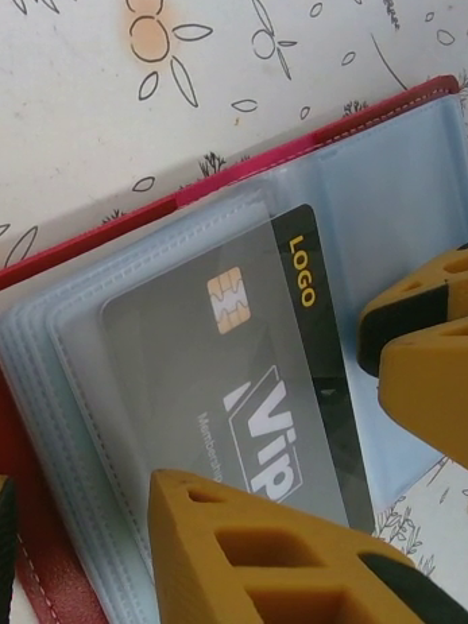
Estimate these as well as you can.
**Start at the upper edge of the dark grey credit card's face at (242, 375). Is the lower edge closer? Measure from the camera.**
no

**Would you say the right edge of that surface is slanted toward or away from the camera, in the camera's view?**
away

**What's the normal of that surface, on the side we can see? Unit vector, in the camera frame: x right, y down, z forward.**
x=0.68, y=0.11, z=-0.73

